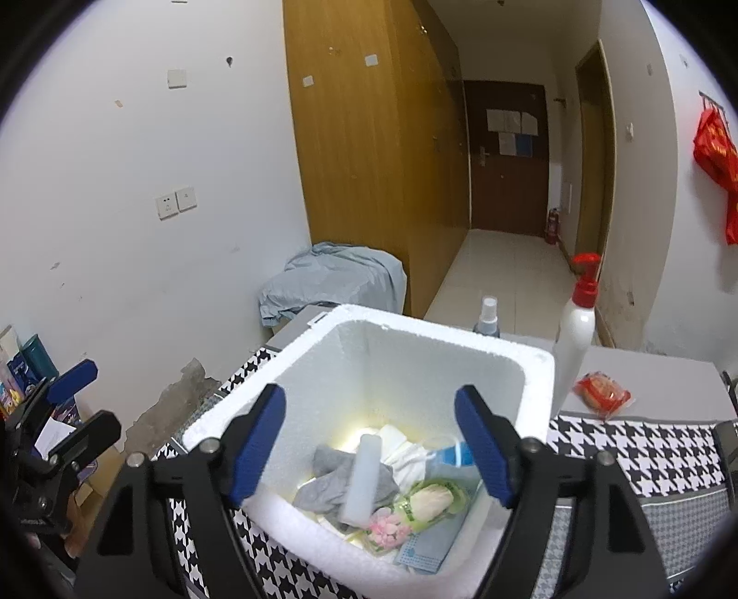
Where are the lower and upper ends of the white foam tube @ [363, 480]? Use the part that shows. [353, 526] and [373, 434]
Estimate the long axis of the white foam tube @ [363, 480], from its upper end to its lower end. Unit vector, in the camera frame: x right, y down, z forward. x=-0.16, y=0.36, z=-0.92
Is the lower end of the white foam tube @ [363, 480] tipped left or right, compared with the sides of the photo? left
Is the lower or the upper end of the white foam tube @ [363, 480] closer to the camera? lower
